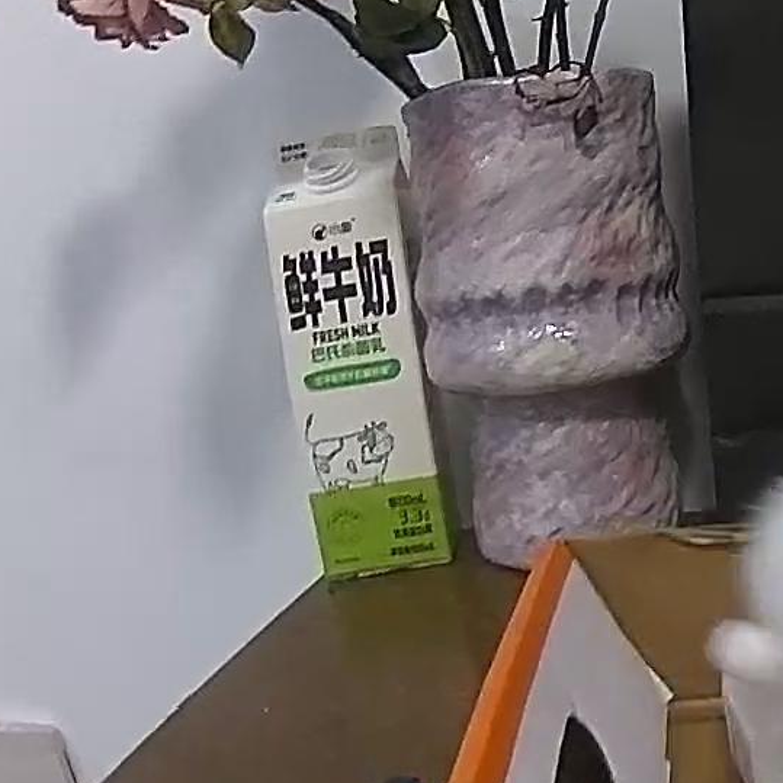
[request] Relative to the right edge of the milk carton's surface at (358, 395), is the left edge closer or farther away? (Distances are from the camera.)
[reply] farther away
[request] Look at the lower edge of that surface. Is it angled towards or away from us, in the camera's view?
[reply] away
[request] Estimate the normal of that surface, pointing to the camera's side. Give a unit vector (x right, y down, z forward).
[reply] (-0.16, 0.16, -0.97)
